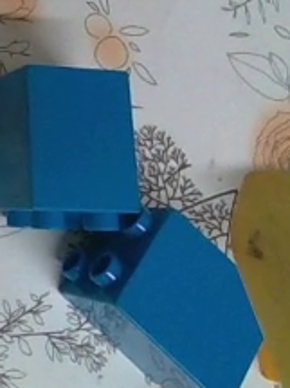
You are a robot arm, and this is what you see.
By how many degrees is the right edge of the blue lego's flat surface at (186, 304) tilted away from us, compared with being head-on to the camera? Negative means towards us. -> 33
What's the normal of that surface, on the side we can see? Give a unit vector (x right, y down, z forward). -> [0.51, -0.03, -0.86]
